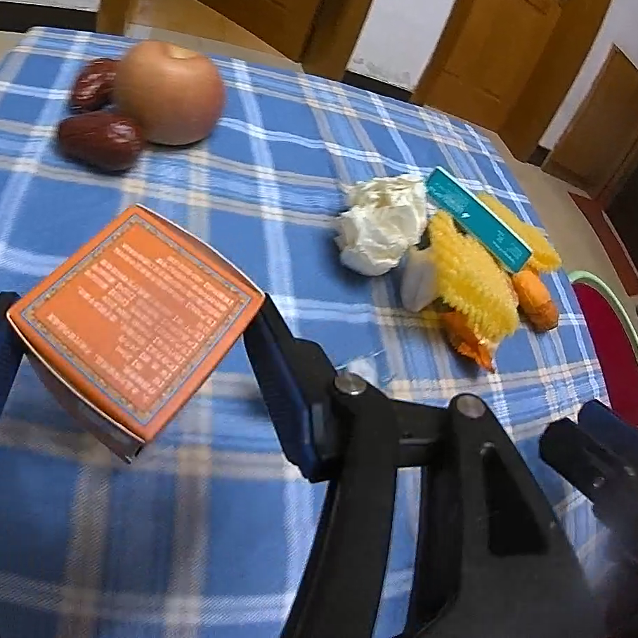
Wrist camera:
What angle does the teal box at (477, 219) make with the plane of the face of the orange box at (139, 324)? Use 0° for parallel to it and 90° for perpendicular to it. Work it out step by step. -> Ends: right (523, 266); left (428, 175)
Axis, left to right (right, down, forward): [0.72, 0.70, 0.03]
Other normal: [0.39, -0.42, -0.82]
Result: 2 degrees
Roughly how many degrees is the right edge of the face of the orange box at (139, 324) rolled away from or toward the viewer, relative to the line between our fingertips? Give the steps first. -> Normal (right, down, forward): [0.39, -0.42, -0.82]
Line between the fingertips: [0.91, -0.06, 0.41]
Result: away from the viewer by 3 degrees
